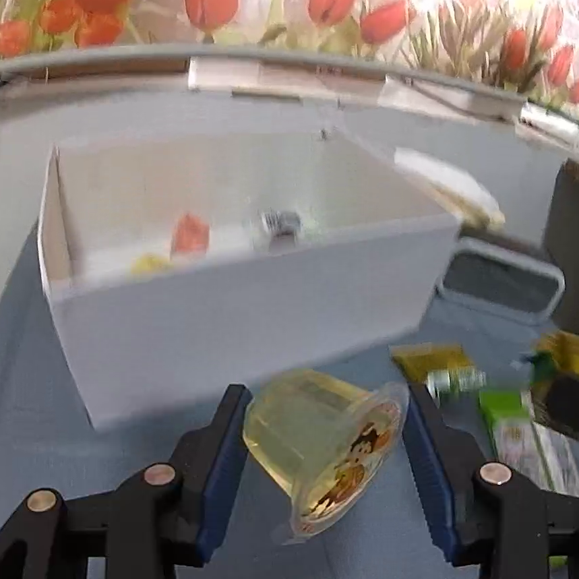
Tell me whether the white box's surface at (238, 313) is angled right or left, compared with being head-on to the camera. Right
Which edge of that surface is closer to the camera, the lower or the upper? Upper
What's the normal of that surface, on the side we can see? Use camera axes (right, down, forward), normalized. [0.45, 0.62, -0.64]
